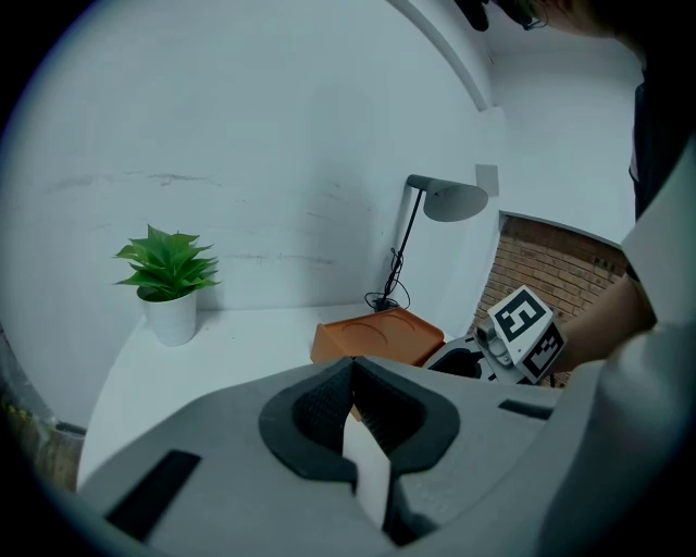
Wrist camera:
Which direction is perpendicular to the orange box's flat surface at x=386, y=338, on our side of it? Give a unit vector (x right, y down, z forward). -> x=0.25, y=-0.92, z=-0.29
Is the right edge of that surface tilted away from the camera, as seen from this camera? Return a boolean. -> True
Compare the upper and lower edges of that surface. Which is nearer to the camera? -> Lower
